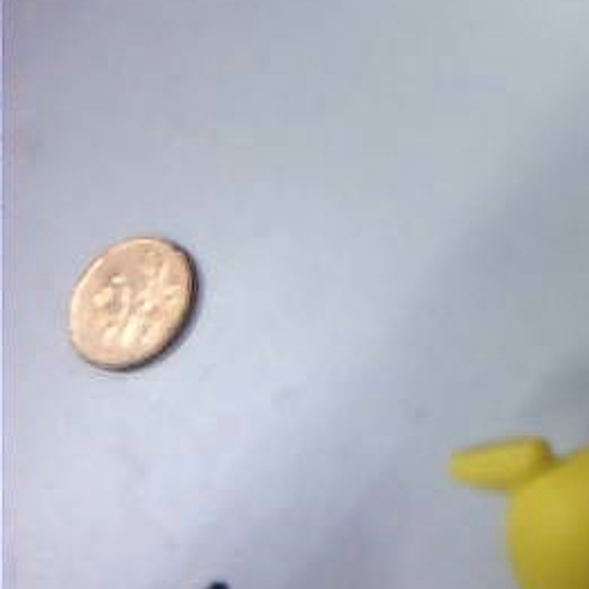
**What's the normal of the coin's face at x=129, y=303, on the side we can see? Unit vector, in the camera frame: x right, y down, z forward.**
(-0.55, -0.29, -0.78)

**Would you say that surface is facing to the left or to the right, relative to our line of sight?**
Left

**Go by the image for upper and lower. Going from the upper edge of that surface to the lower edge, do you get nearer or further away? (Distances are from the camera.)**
Nearer

